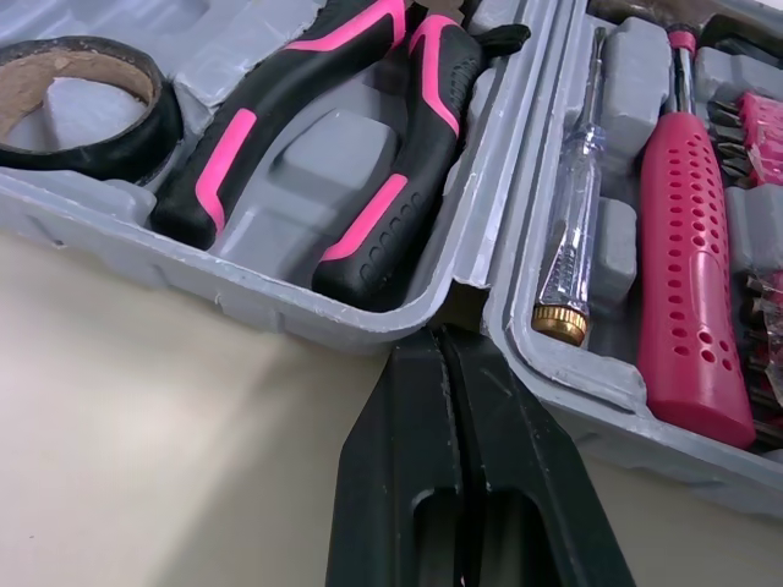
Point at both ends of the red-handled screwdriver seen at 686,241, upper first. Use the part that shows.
673,30 and 697,444

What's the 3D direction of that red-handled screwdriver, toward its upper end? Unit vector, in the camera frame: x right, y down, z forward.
(0.30, -0.78, 0.54)

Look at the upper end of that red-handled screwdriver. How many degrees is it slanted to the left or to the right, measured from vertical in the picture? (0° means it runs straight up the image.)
to the left by 3°

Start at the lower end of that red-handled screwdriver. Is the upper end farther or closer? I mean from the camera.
farther

